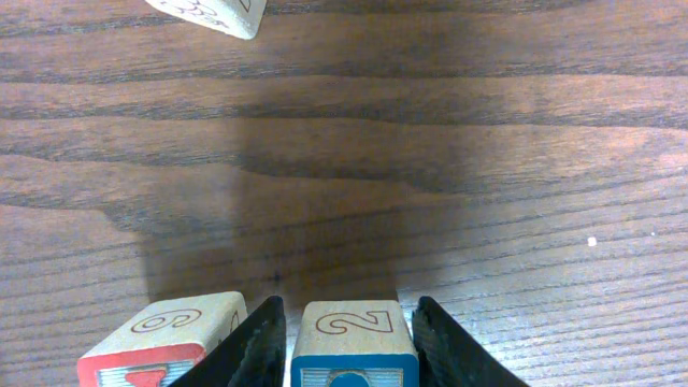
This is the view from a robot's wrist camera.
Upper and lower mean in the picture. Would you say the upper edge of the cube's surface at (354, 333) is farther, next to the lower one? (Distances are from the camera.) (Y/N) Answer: Y
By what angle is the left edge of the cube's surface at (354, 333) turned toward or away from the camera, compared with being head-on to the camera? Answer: Away from the camera by 3 degrees.
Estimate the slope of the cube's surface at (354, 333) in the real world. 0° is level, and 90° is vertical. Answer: 88 degrees.
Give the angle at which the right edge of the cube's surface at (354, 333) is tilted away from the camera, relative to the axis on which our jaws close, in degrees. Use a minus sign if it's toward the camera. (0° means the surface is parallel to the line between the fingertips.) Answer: -2
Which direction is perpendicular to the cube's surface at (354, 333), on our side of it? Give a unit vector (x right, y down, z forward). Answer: x=-0.03, y=-1.00, z=-0.08
